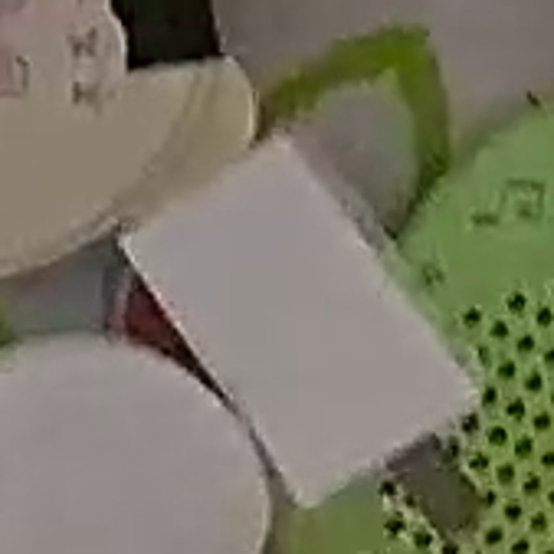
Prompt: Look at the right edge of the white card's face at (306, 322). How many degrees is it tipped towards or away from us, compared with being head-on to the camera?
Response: Towards us by 9°.

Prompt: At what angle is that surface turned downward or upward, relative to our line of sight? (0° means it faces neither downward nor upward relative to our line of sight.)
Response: Downward by 5°.

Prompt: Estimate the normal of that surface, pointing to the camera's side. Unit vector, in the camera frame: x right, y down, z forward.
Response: (-0.17, 0.07, -0.98)

